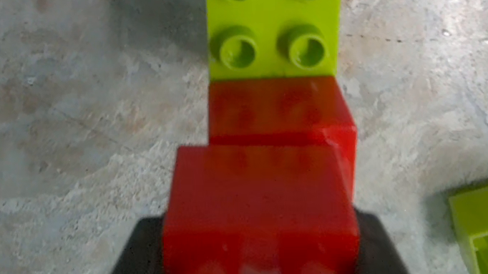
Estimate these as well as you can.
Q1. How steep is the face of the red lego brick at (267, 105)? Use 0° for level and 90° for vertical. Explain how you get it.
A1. Normal (right, down, forward): (-0.01, -0.77, -0.63)
Up: (0.01, 0.62, -0.79)
Result: 89 degrees

